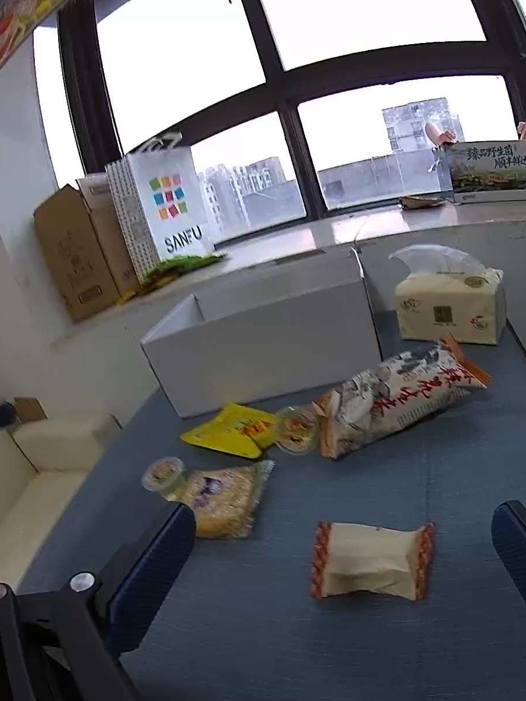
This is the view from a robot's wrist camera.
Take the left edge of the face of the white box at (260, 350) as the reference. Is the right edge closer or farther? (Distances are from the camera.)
closer

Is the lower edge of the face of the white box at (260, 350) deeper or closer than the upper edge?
deeper

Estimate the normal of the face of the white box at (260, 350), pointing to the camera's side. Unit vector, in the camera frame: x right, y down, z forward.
(-0.16, 0.44, -0.88)

